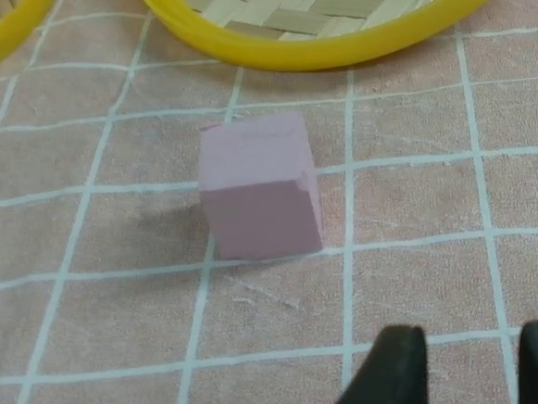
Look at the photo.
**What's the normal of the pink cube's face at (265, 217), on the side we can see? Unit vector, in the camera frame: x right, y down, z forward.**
(-0.03, 0.69, -0.73)

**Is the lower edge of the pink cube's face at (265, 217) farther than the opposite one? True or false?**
True

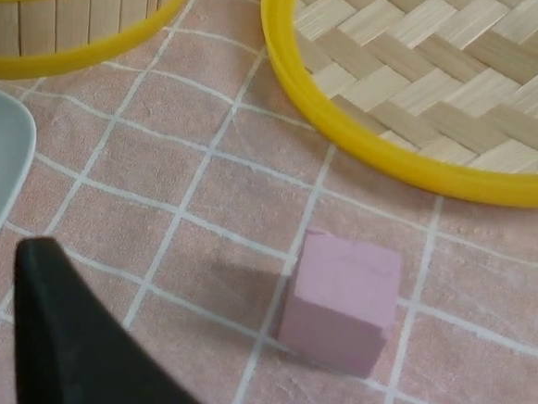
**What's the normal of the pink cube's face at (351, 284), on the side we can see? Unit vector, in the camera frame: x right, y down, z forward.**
(0.18, -0.63, -0.76)

